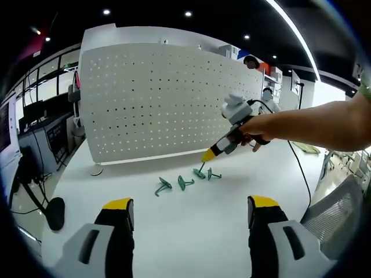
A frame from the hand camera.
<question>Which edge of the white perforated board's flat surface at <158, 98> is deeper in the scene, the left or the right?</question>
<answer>the right edge</answer>
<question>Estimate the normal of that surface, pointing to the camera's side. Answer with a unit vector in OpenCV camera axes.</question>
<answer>(0.37, 0.39, -0.84)</answer>
